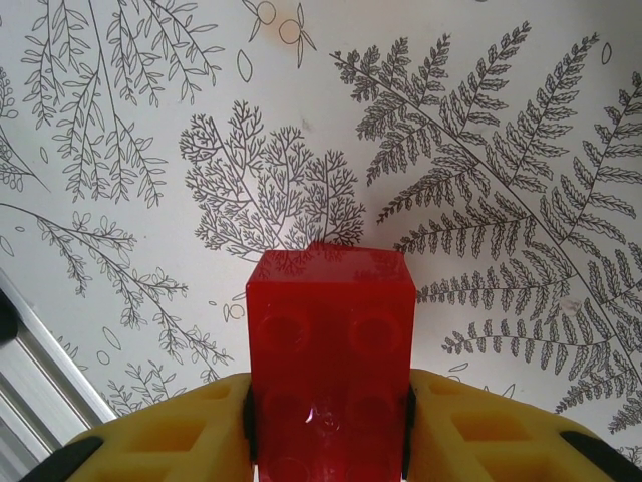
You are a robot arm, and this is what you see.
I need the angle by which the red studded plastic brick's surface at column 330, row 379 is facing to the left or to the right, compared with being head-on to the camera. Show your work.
Normal (right, down, forward): (-0.02, 0.17, -0.98)
Result: 0°.
